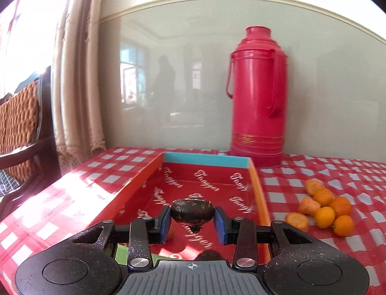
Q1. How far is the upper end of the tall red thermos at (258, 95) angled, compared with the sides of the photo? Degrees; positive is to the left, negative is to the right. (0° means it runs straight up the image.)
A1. 0

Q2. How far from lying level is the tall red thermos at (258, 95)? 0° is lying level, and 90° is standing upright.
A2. 88 degrees.

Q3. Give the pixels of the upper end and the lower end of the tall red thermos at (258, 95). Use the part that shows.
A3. (254, 25) and (254, 167)

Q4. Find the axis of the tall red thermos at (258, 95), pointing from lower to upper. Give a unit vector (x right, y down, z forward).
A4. x=-0.05, y=-0.95, z=-0.30

